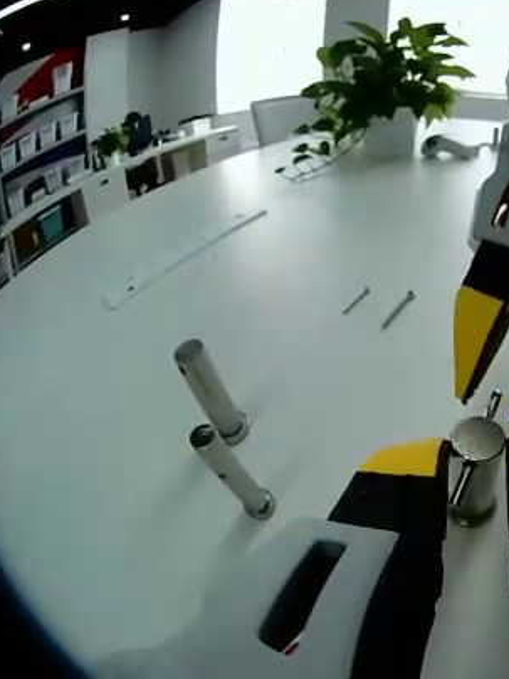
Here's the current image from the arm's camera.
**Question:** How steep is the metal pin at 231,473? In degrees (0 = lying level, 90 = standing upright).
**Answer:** 89 deg

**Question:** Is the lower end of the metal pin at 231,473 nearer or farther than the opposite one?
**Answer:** Farther

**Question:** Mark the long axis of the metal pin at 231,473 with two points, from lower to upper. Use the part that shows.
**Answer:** 271,515 and 195,427

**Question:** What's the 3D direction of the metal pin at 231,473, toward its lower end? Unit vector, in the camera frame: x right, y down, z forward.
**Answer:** x=0.30, y=0.76, z=0.57

